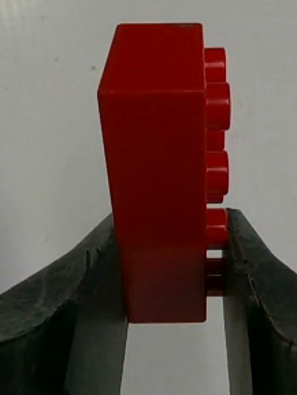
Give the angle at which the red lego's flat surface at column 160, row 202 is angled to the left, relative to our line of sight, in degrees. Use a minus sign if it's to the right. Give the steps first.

Normal (right, down, forward): [-0.08, 0.64, -0.77]
Result: 5

